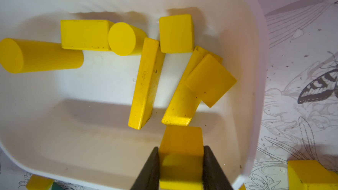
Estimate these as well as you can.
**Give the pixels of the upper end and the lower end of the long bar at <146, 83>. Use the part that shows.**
<157, 40> and <136, 129>

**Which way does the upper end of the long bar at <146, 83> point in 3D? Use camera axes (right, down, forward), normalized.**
(0.26, -0.91, -0.33)

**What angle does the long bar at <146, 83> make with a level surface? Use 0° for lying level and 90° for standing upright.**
0 deg.

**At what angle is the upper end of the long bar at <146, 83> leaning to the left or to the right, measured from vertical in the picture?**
13 deg to the right.

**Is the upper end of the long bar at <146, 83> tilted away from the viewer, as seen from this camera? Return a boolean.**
False

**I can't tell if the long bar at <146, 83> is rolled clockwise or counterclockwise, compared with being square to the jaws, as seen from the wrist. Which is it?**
Clockwise.

